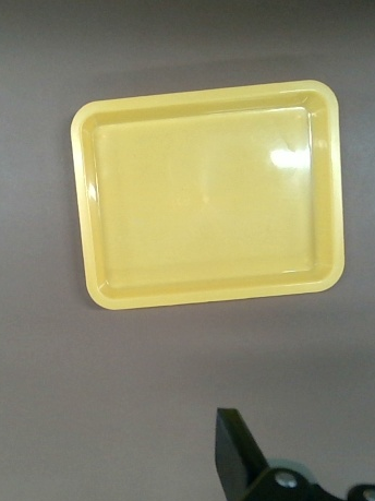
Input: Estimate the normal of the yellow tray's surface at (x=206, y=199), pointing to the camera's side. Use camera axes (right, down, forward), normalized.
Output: (0.12, 0.08, -0.99)
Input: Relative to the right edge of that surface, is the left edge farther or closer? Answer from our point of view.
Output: closer
